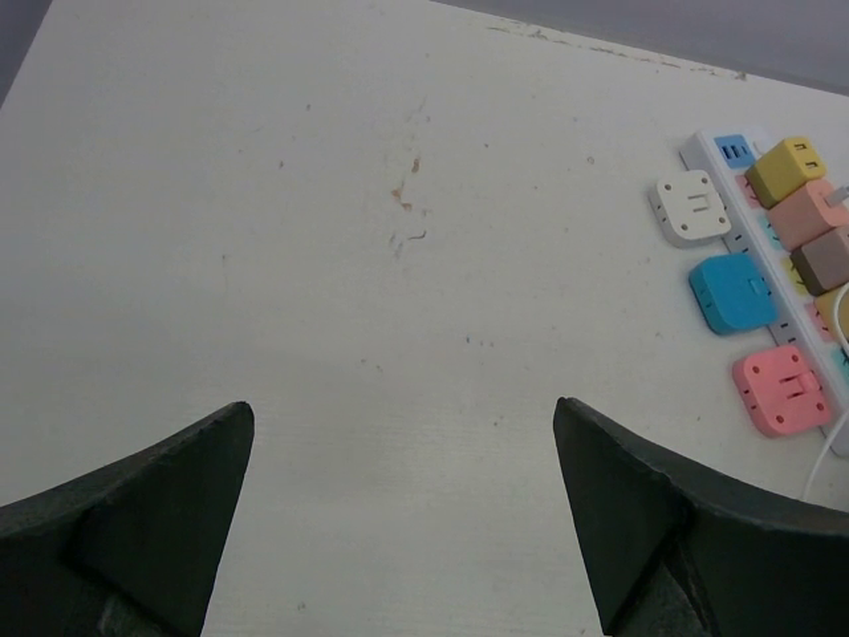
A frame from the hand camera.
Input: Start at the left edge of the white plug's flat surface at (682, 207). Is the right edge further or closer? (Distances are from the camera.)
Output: further
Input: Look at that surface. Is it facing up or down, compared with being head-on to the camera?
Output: up
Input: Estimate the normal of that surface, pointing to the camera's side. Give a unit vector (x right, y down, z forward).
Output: (0.09, -0.34, -0.93)
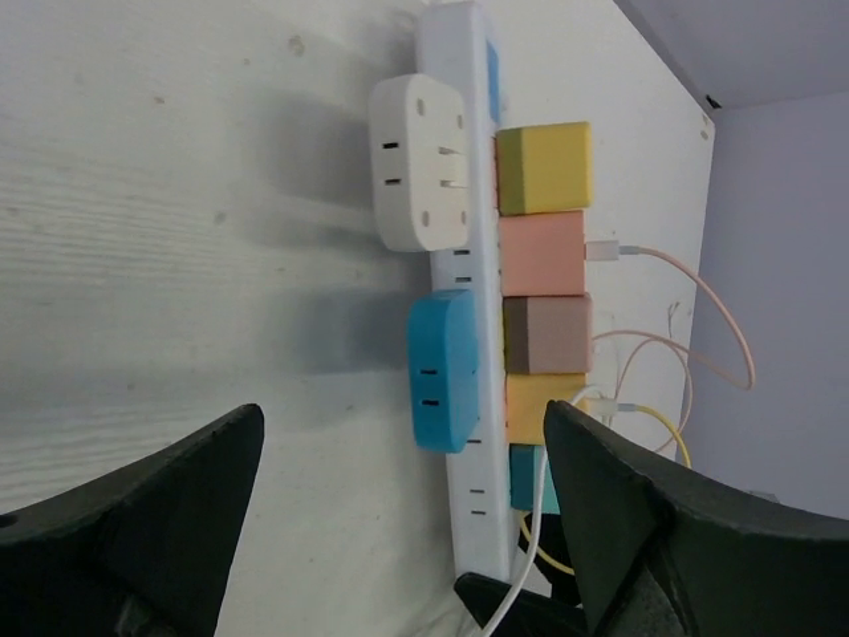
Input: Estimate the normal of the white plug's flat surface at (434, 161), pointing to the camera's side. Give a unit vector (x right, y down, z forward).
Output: (0.85, 0.05, -0.53)
